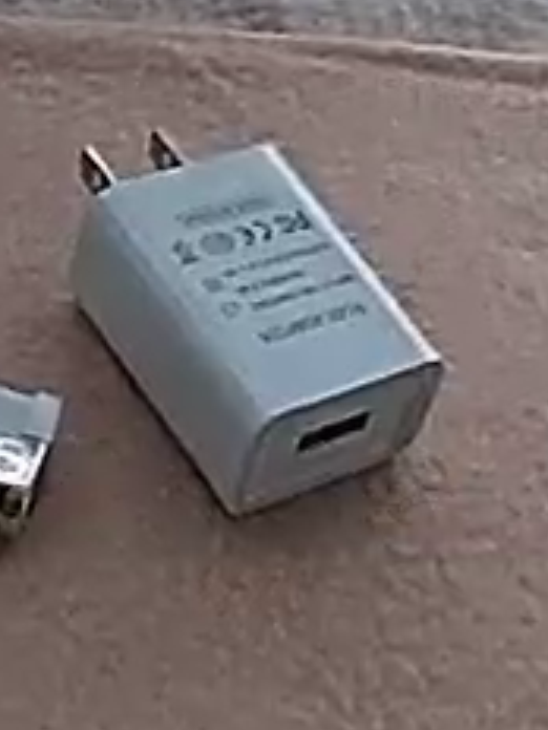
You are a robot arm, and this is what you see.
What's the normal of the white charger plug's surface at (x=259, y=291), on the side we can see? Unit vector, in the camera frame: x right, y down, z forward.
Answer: [0.23, -0.65, -0.73]
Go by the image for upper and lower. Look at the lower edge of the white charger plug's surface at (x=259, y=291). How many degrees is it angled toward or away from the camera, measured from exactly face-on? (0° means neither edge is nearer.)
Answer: toward by 44 degrees
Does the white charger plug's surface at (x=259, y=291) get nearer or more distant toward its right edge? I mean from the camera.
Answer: more distant
